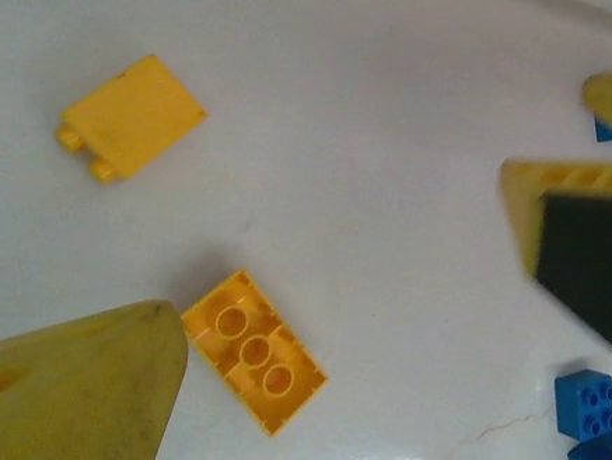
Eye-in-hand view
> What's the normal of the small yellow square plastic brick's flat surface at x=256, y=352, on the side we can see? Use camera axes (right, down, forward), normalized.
(0.36, 0.01, -0.93)
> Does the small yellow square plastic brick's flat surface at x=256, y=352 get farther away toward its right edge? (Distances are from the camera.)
Yes.
